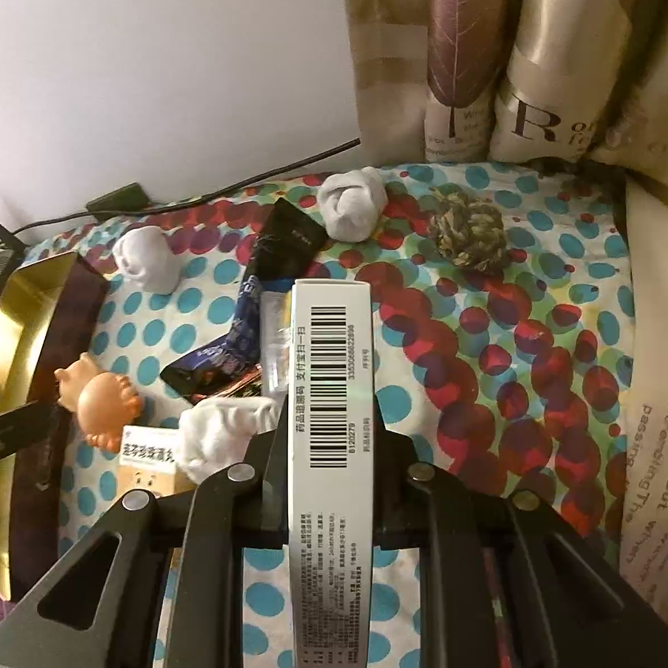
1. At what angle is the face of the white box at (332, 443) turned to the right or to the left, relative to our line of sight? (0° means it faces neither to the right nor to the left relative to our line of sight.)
1 degree right
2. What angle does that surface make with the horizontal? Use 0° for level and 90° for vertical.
19 degrees
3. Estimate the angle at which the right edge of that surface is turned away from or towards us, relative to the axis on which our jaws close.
0 degrees
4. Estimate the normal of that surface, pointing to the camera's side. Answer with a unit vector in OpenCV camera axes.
(0.02, -0.20, -0.98)
